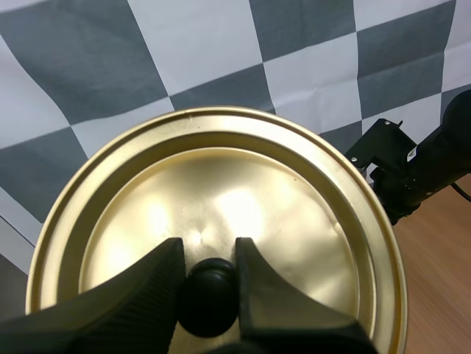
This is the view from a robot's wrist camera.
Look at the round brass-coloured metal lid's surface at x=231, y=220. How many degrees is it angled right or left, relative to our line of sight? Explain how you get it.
Normal (right, down, forward): [-0.02, -0.21, -0.98]
Result: Left by 2°
